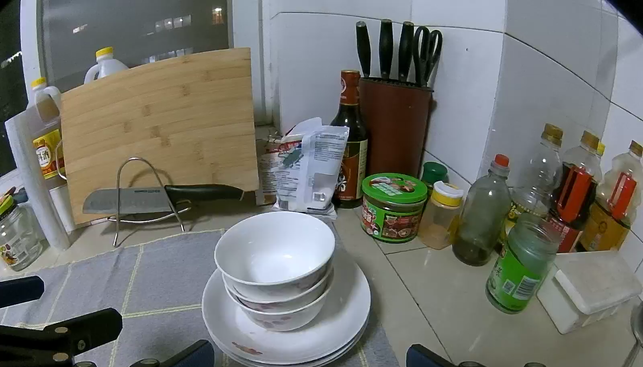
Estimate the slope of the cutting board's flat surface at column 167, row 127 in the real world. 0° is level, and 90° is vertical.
71 deg
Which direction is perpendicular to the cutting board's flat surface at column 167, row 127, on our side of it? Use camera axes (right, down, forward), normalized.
x=0.26, y=0.10, z=-0.96
